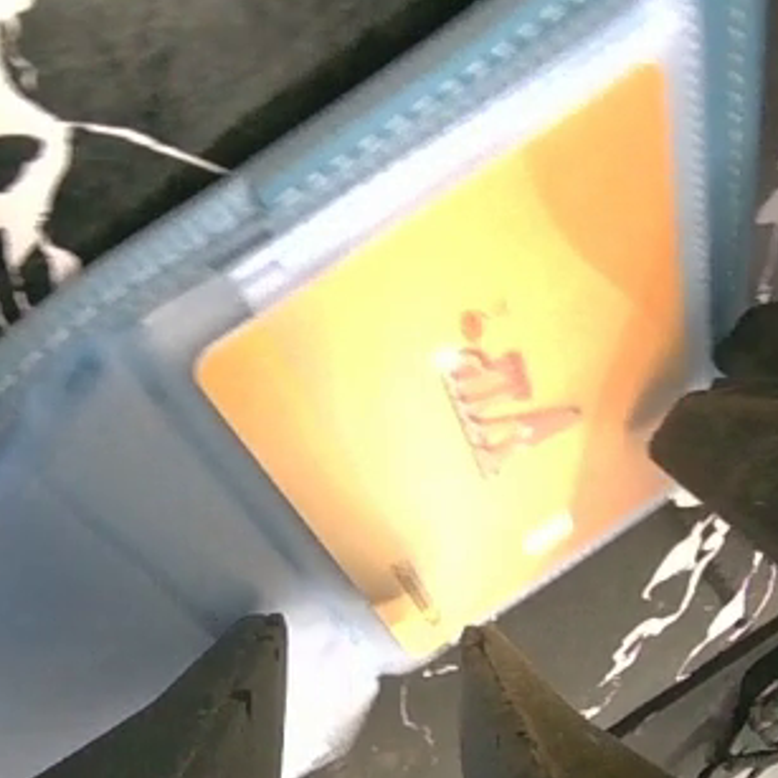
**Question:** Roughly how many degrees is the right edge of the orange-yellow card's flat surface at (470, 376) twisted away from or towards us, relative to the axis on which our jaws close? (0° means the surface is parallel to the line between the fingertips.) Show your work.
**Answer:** Normal (right, down, forward): (0.52, 0.61, -0.60)
Line between the fingertips: (1.00, 0.00, 0.01)
Result: Away from us by 31°.

